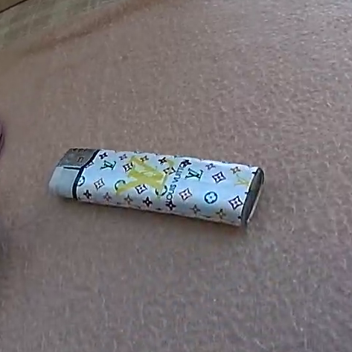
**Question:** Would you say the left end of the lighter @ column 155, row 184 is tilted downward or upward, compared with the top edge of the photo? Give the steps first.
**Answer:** Ends: left column 50, row 172; right column 260, row 202
Result: up

